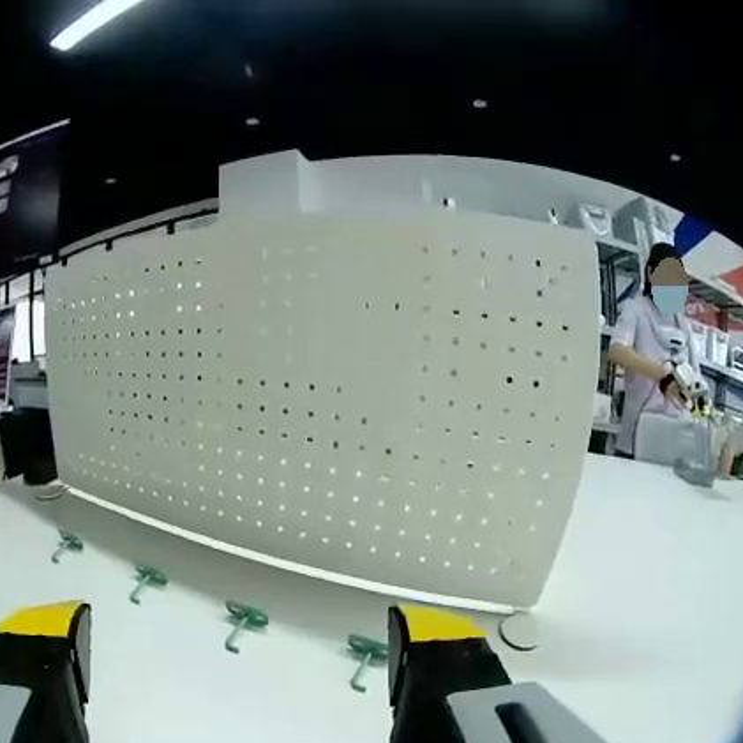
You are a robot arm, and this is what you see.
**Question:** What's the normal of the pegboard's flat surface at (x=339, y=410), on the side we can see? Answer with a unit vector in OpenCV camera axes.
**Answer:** x=-0.17, y=0.07, z=-0.98

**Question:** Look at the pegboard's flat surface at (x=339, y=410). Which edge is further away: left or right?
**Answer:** the left edge

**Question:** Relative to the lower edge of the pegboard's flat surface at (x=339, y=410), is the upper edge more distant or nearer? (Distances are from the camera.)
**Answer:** nearer

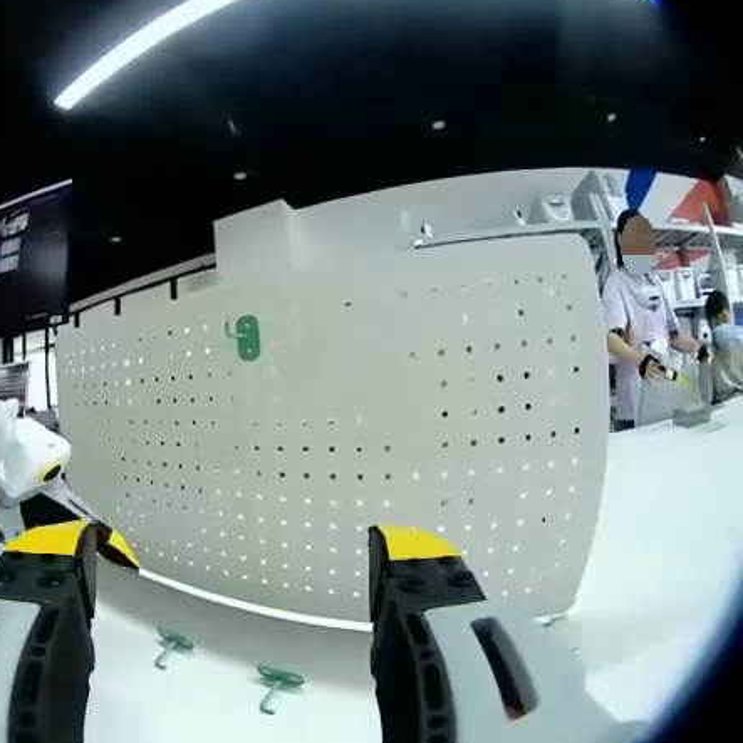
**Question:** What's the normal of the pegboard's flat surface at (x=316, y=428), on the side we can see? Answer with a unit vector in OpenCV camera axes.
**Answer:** x=-0.15, y=0.01, z=-0.99

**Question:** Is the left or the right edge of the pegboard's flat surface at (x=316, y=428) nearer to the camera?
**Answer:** the right edge

